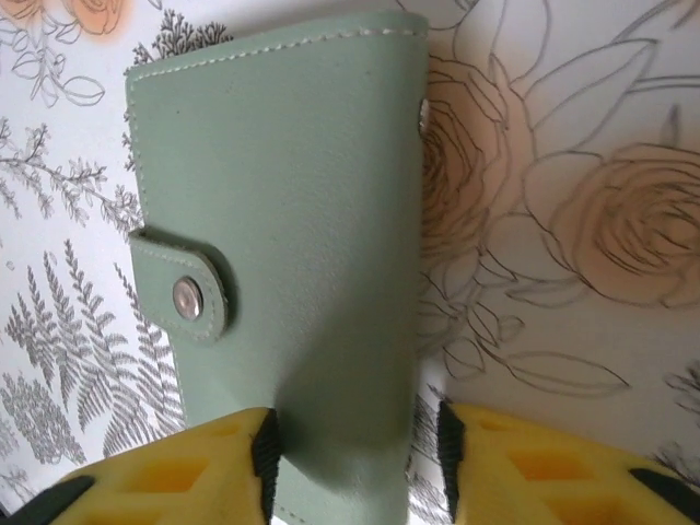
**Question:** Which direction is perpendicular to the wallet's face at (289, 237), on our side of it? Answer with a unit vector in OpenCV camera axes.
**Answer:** (-0.54, 0.23, -0.81)

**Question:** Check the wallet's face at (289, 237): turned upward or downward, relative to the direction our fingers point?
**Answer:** upward

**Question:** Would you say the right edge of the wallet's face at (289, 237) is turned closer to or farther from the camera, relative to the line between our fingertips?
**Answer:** closer to the camera

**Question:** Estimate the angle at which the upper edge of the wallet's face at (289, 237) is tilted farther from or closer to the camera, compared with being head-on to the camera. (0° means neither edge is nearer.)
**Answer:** 14 deg closer to the camera

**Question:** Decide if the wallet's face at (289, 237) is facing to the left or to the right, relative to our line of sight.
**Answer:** to the left

